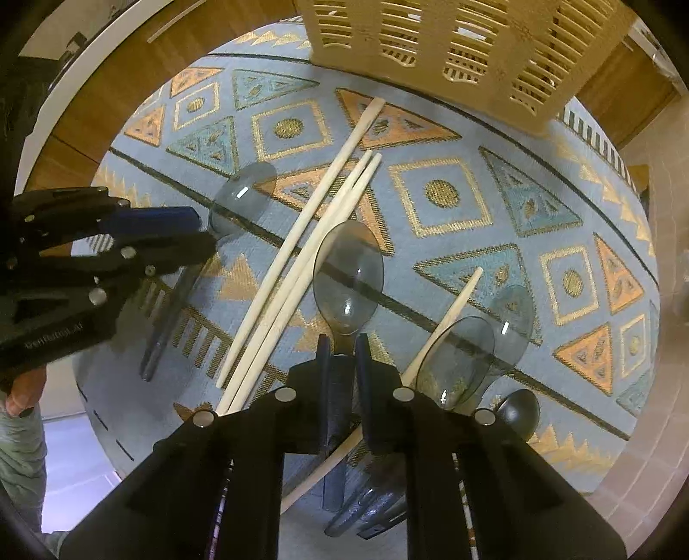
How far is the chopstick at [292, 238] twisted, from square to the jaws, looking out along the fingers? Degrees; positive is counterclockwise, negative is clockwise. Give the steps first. Ends: upper [382, 98]; lower [218, 387]
Axis, lower to upper (right, down, forward): [0.48, -0.88, 0.04]
Fingers: [-0.01, -0.25, 0.97]
Result: -29
